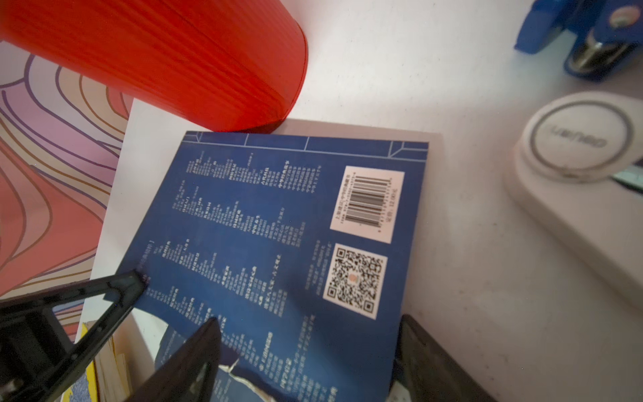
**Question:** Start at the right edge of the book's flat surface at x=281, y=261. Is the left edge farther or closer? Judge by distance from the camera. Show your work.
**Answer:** Normal (right, down, forward): x=-0.38, y=-0.31, z=-0.87
Result: Farther.

